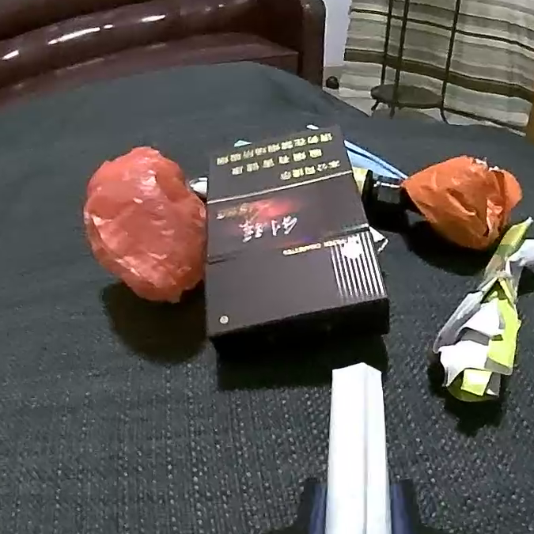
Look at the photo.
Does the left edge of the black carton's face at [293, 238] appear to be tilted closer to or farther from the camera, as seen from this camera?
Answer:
Farther from the camera.
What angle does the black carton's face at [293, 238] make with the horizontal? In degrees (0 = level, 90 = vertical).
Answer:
18°.
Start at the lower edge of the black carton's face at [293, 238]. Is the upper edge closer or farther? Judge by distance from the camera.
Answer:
Farther.
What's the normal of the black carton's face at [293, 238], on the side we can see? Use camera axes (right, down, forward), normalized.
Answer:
x=-0.24, y=-0.60, z=-0.76
